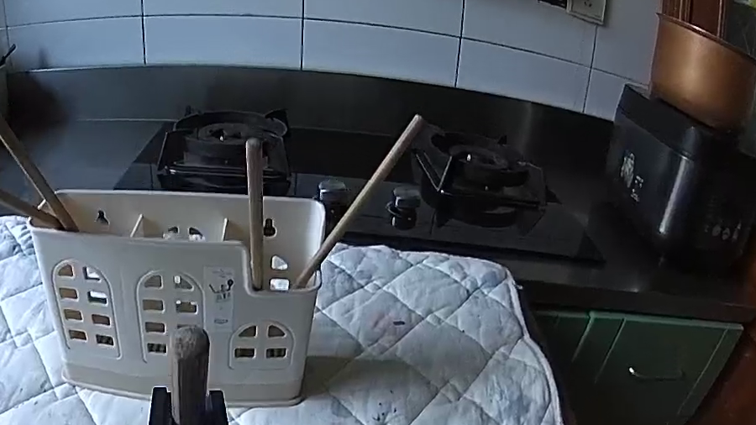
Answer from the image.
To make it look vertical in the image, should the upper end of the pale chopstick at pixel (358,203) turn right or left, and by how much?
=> Turn it 36 degrees left
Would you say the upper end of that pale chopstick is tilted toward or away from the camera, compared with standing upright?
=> Away from the camera
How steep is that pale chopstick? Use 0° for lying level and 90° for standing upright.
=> 55 degrees
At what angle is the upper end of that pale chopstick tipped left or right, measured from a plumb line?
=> 30 degrees right
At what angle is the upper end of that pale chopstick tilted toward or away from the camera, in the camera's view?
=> 4 degrees toward the camera
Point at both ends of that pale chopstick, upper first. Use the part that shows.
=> (420,116) and (294,288)
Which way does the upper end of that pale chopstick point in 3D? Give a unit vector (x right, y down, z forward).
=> x=0.61, y=-0.79, z=-0.06
